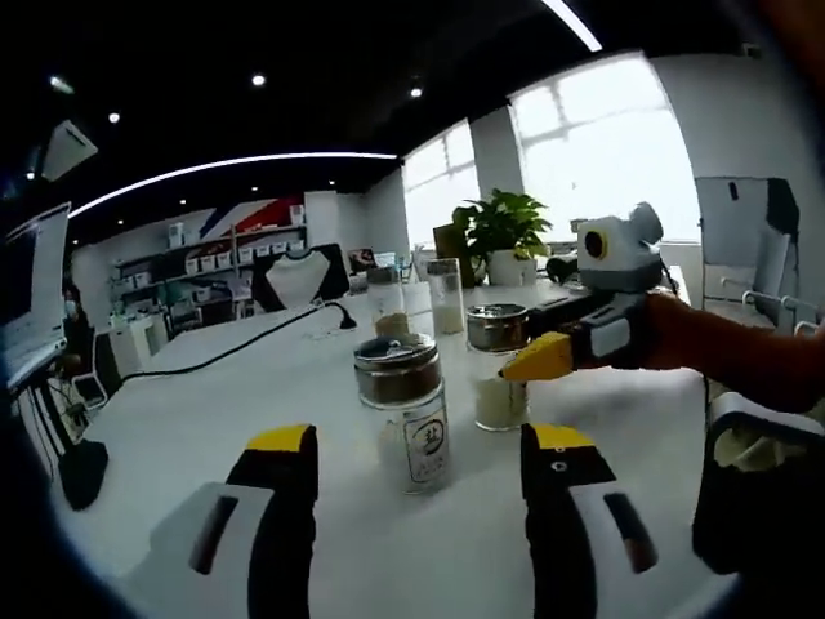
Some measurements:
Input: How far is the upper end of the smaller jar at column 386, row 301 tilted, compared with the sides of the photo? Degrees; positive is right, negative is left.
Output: -11
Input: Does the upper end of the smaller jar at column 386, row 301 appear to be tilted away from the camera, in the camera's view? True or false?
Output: false
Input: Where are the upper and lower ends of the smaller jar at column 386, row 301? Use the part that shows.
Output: column 380, row 267 and column 394, row 336
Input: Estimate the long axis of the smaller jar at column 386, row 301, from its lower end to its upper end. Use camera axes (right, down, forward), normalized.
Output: [-0.18, -0.96, -0.20]
